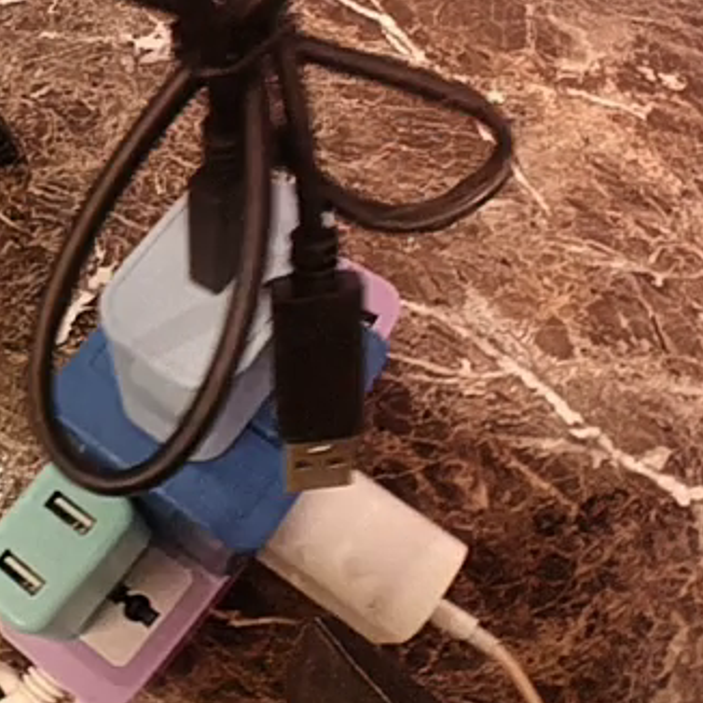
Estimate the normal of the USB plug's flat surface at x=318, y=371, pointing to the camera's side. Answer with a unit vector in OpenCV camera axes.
x=0.23, y=0.53, z=-0.82
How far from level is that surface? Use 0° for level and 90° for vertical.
56 deg
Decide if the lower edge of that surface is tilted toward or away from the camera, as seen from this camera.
away
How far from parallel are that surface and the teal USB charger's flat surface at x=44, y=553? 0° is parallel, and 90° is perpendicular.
55 deg
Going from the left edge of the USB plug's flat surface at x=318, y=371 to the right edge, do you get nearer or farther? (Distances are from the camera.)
farther
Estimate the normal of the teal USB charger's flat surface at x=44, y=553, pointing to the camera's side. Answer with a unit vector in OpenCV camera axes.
x=0.13, y=-0.38, z=-0.92
